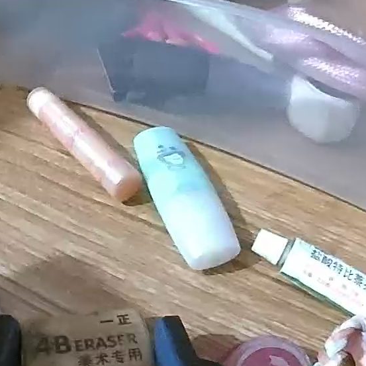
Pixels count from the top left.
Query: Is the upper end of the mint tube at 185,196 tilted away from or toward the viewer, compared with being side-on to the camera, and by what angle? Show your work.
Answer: Ends: upper 148,127; lower 220,266
Axis, lower to upper (right, down, forward): (-0.38, -0.71, 0.59)
Result: Away by 36 degrees.
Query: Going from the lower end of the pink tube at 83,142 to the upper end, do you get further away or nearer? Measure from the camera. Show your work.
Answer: Ends: upper 31,91; lower 134,195
Axis, lower to upper (right, down, forward): (-0.64, -0.60, 0.47)
Result: Further away.
